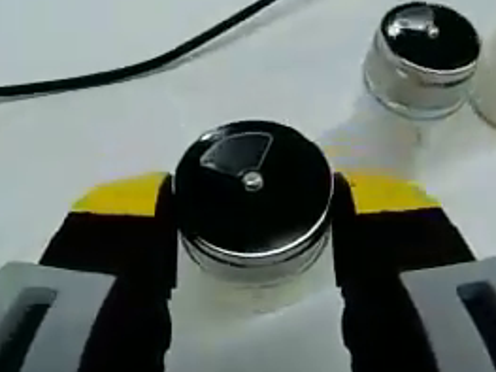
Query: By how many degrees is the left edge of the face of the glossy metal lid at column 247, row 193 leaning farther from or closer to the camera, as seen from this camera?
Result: 4 degrees farther
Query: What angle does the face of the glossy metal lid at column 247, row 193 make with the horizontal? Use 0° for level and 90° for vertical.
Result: 7 degrees
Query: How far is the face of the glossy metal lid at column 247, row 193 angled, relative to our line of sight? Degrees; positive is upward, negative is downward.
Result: 19
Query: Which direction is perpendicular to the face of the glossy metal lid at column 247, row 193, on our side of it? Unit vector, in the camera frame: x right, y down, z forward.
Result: x=-0.06, y=-0.34, z=-0.94
